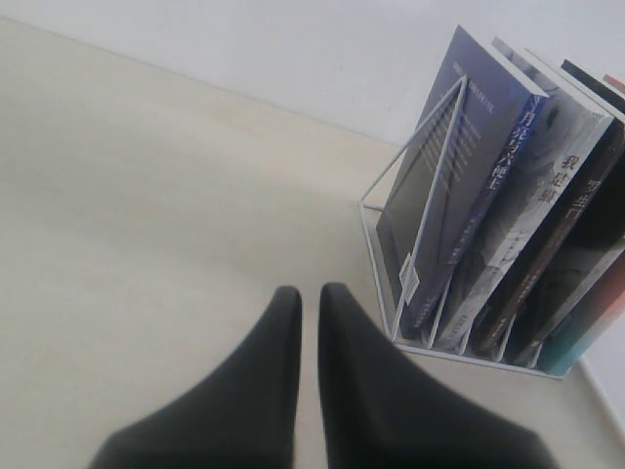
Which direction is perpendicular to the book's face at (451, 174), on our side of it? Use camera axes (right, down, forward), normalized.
[-0.96, -0.18, -0.21]

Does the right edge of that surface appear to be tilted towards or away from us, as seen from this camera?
towards

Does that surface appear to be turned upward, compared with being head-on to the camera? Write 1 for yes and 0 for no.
1

